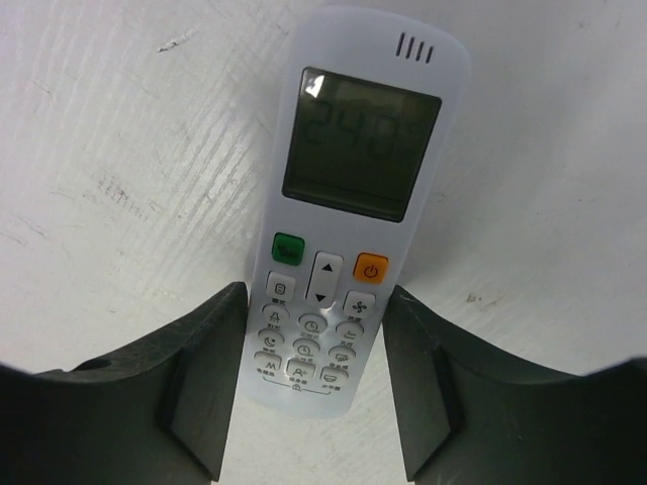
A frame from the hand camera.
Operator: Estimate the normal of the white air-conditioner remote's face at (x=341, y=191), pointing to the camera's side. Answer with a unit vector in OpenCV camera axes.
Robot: [-0.08, 0.45, -0.89]
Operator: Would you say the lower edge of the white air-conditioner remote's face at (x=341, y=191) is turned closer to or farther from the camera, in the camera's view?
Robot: farther from the camera
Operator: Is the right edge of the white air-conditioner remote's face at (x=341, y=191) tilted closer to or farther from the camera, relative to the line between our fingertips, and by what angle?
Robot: 5° closer to the camera
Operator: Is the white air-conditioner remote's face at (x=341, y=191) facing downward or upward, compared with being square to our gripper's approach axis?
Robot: upward
